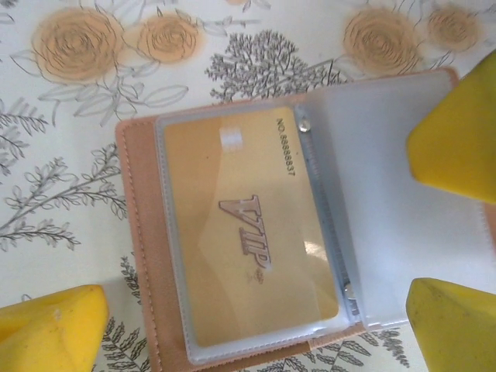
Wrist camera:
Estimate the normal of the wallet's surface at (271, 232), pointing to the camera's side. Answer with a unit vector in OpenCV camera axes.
(0.03, -0.19, -0.98)
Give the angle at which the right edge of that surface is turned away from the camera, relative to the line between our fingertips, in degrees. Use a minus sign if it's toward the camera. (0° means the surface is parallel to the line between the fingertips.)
3
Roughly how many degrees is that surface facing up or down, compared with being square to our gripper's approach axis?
Up by 37°
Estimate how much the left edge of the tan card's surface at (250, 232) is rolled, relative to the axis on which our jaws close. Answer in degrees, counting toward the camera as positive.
5
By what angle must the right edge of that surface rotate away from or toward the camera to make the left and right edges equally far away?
Turn it toward the camera by 4°
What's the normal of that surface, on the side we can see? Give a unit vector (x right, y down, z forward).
(0.05, -0.20, -0.98)
